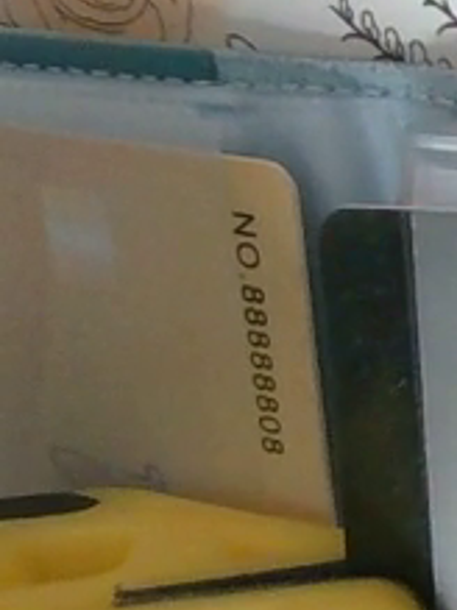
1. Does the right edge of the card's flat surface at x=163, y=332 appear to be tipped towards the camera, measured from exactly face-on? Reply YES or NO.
YES
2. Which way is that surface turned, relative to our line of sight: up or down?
down
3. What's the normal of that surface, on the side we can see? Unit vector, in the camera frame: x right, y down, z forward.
[-0.74, 0.31, -0.60]
